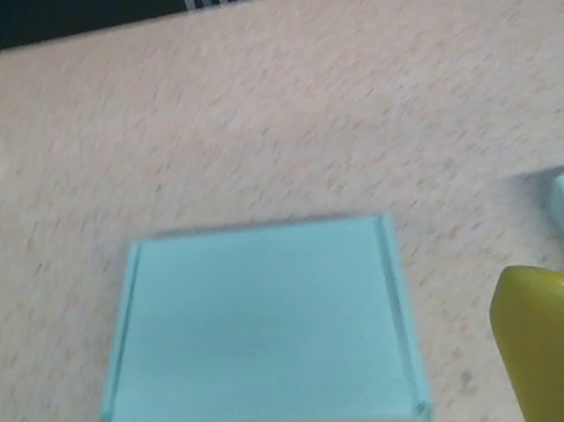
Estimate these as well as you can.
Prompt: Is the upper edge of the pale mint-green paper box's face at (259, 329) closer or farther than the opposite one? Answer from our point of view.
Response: farther

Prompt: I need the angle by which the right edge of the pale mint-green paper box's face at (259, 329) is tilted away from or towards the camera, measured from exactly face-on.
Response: towards the camera by 11 degrees

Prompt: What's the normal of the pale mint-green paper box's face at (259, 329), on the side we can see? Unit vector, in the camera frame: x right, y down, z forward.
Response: [-0.15, -0.57, -0.81]

